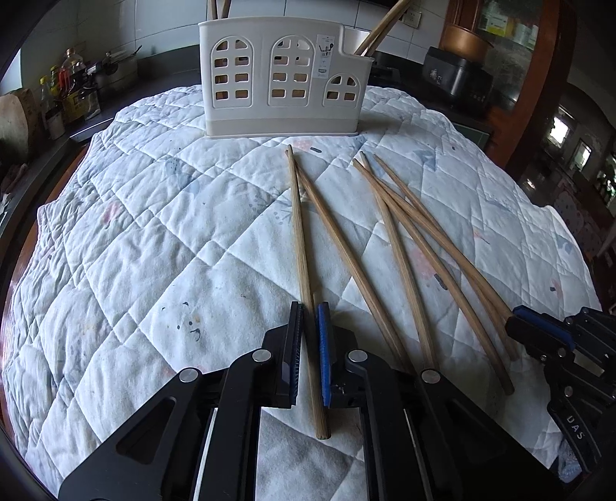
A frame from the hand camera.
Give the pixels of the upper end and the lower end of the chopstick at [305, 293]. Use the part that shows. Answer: [290, 144] and [322, 439]
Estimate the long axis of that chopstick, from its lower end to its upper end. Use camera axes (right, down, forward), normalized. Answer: [-0.10, -0.81, 0.58]
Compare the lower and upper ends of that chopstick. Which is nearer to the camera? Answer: Lower.
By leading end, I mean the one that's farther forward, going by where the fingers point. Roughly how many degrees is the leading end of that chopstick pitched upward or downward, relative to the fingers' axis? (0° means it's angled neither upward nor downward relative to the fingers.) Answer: Up by 39 deg.
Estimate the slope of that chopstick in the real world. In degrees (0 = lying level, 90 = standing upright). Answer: 1 deg.
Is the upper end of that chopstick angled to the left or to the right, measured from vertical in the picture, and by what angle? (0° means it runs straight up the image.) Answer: Left by 6 deg.
